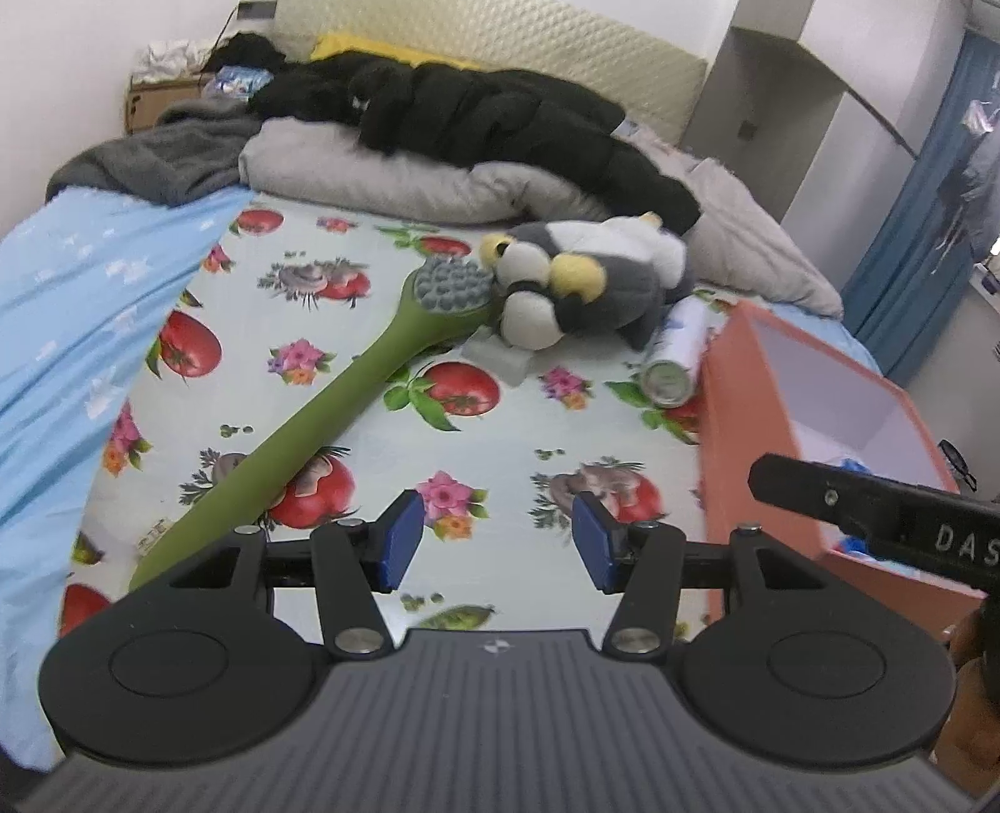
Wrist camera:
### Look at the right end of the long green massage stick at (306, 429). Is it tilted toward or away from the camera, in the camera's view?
away

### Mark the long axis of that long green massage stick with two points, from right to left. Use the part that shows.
(489, 270) and (141, 599)

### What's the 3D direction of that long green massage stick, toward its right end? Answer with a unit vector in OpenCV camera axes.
(0.39, -0.56, 0.73)

